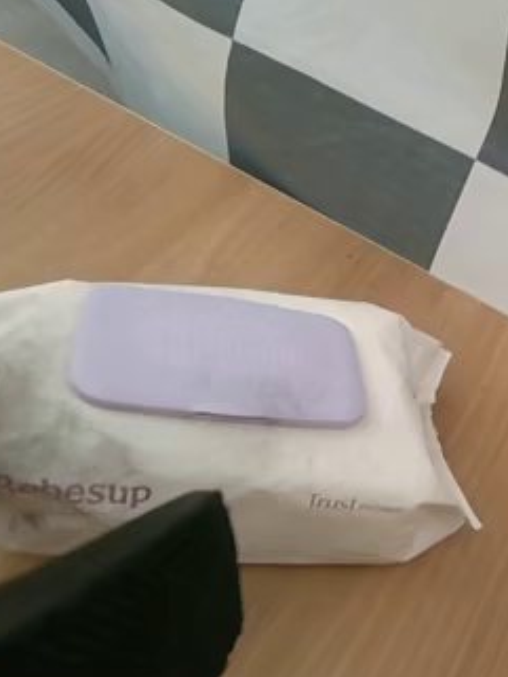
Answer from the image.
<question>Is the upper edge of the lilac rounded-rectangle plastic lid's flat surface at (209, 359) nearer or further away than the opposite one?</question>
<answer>Further away</answer>
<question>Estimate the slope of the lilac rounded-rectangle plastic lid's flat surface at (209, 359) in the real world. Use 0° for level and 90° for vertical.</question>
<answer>6°</answer>
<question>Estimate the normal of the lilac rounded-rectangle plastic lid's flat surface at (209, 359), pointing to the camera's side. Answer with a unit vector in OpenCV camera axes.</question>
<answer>x=0.15, y=-0.55, z=-0.82</answer>
